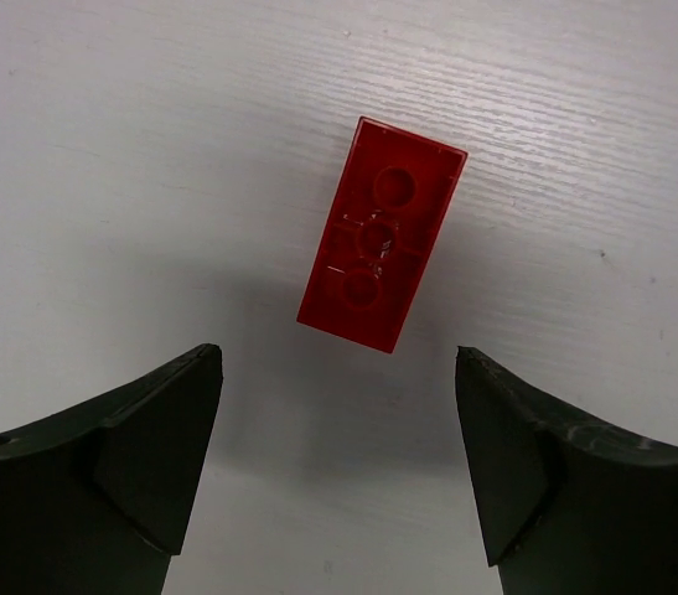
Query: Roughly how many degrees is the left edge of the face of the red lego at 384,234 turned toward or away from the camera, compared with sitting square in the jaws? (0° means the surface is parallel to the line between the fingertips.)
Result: 3 deg away
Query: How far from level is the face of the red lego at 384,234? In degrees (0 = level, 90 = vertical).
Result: 4 deg
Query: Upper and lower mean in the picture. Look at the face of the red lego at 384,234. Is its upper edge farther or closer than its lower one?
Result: closer
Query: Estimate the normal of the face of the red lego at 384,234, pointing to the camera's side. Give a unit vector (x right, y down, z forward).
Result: [-0.08, 0.31, -0.95]
